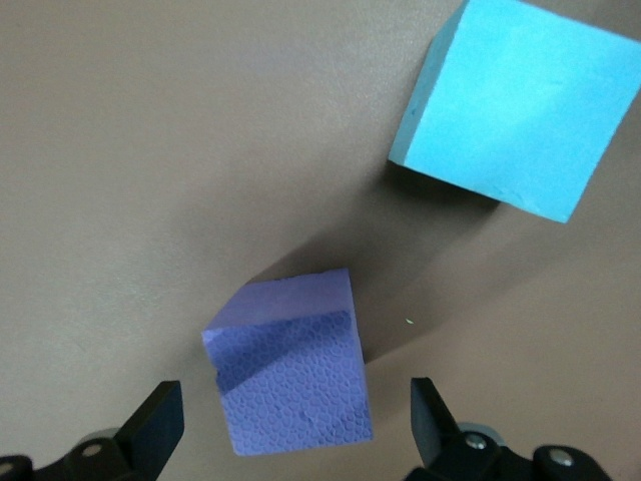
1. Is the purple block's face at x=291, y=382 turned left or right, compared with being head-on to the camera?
Left
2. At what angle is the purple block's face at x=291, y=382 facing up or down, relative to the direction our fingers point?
6 degrees down
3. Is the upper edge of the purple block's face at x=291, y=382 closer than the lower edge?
Yep
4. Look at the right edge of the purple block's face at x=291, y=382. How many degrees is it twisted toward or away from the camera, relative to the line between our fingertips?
5 degrees toward
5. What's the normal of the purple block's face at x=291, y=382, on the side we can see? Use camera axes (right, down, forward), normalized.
(-0.08, 0.21, -0.97)
